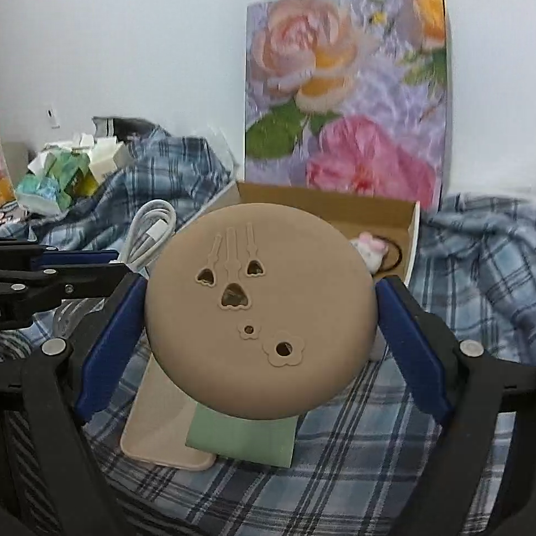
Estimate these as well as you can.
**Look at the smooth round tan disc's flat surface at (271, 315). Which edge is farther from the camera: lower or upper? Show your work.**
Normal (right, down, forward): (0.06, -0.45, -0.89)
Result: upper

